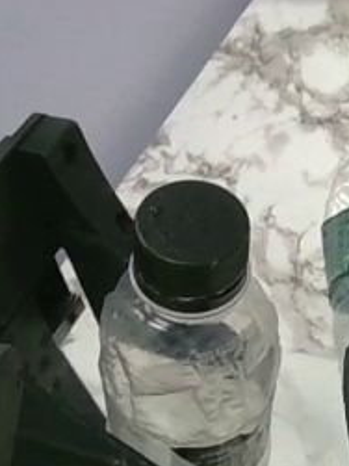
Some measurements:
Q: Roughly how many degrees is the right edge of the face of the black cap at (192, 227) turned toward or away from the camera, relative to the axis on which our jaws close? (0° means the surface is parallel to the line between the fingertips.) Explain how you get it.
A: Normal (right, down, forward): (0.02, -0.63, -0.78)
Line between the fingertips: (1.00, -0.01, -0.05)
Result: 4° away
